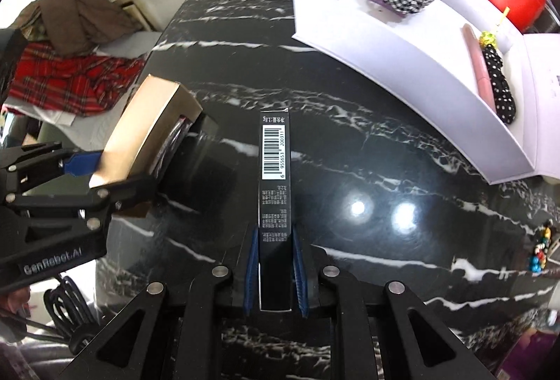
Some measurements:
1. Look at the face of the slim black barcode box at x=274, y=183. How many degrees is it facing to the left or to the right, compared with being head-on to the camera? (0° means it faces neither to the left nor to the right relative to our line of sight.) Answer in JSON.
{"direction": "left", "degrees": 3}
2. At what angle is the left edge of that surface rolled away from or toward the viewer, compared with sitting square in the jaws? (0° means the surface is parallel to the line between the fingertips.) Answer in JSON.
{"direction": "away", "degrees": 3}
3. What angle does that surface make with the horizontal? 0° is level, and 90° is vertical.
6°
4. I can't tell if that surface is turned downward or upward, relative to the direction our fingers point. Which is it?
up
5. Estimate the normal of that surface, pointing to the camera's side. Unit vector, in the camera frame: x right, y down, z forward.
(-0.03, -0.14, -0.99)
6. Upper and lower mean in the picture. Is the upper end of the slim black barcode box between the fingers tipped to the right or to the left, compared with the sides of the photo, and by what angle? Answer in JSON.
{"direction": "left", "degrees": 1}
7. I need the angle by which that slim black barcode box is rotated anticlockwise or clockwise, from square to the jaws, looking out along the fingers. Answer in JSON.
{"direction": "anticlockwise", "degrees": 1}
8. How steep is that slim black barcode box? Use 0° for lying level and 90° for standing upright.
2°
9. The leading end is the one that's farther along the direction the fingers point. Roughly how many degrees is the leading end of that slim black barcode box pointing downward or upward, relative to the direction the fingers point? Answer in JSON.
{"direction": "up", "degrees": 63}
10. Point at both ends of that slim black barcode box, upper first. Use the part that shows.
x=273, y=108 and x=275, y=311
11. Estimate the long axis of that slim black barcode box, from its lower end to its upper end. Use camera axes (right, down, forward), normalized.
(-0.01, -0.99, 0.12)
